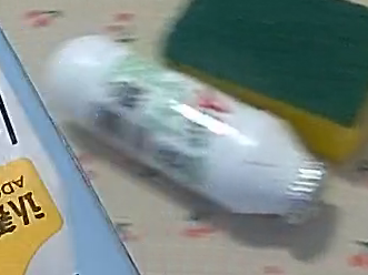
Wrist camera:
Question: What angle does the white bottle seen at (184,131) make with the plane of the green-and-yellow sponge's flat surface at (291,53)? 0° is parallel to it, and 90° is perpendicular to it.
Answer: 1 deg

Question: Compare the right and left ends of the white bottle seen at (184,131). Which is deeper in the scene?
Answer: the left end

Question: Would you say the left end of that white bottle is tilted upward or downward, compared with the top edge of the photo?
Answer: upward

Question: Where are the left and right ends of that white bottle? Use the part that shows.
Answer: (49,62) and (317,203)

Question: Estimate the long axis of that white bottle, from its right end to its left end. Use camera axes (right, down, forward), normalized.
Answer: [-0.83, -0.44, 0.33]

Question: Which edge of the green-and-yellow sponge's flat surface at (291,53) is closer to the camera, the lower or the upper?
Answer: the lower edge

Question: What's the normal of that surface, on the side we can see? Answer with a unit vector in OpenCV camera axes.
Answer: [-0.09, -0.52, -0.85]

